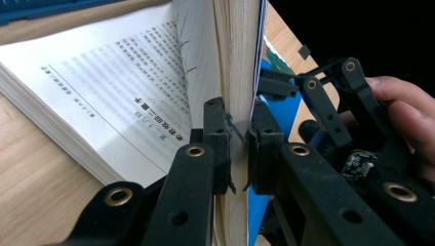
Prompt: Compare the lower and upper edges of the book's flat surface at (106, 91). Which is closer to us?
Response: The lower edge

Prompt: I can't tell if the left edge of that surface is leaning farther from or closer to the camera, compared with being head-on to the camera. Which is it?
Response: Closer to the camera

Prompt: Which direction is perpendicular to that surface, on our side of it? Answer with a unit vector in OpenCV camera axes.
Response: [0.55, -0.39, -0.74]

